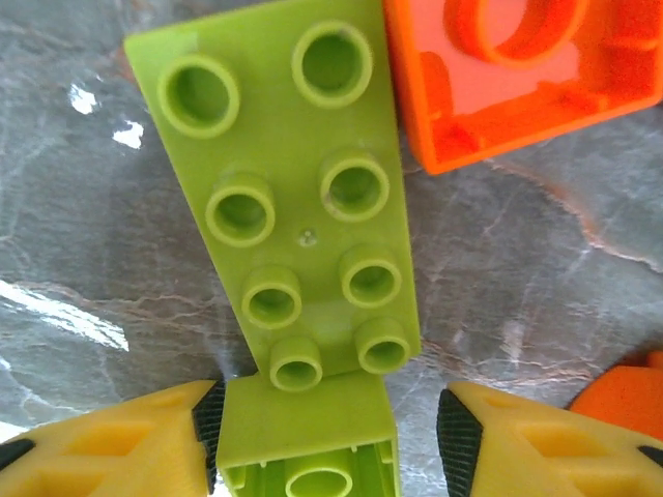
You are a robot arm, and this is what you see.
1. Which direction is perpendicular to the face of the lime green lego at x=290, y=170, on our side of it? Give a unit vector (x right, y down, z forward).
(0.08, 0.53, -0.84)
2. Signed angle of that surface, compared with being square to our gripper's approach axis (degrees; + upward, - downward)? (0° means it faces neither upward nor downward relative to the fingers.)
-7
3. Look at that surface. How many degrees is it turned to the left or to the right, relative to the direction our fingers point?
5 degrees right.
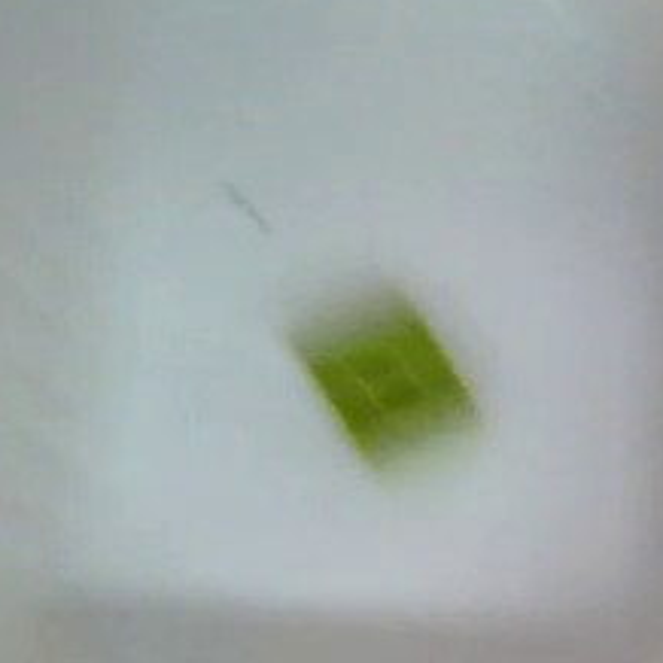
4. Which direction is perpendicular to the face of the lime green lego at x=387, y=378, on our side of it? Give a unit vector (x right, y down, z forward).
(-0.16, -0.26, -0.95)
